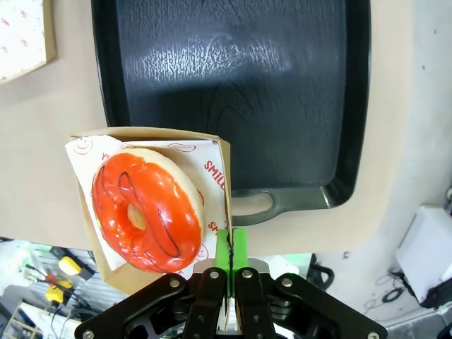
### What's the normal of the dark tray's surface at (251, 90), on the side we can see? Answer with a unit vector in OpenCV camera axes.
(-0.03, 0.45, -0.89)

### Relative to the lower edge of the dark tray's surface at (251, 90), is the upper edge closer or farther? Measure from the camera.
closer

